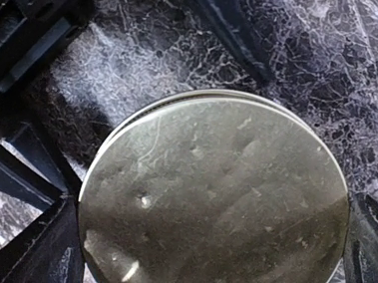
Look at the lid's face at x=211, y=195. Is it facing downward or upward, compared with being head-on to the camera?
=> down
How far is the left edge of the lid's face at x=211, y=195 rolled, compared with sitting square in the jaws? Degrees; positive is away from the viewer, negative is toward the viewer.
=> -1
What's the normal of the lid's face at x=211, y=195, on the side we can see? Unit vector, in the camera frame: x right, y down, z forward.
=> x=-0.05, y=0.17, z=-0.98
